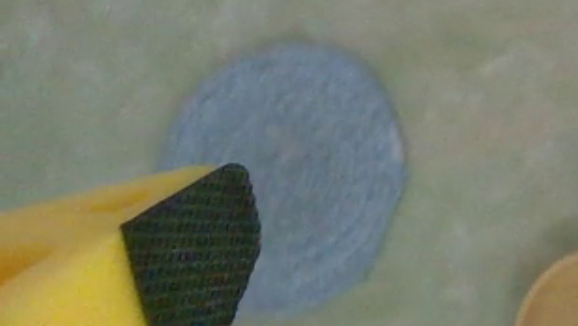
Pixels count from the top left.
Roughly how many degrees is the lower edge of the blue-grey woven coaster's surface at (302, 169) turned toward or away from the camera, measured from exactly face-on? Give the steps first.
Normal (right, down, forward): x=-0.40, y=-0.03, z=-0.92
Result: toward by 1°
